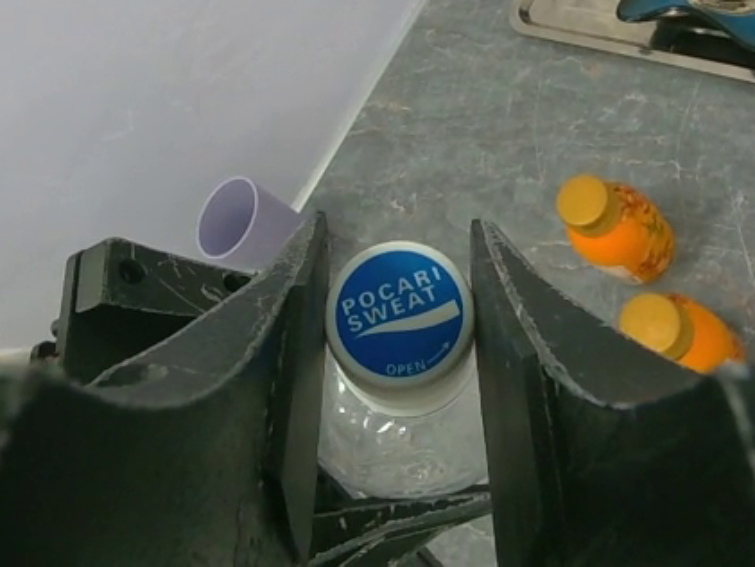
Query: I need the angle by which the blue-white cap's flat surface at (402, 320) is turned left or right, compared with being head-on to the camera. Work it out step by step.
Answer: Normal (right, down, forward): x=-0.05, y=-0.24, z=-0.97
Result: left by 1°
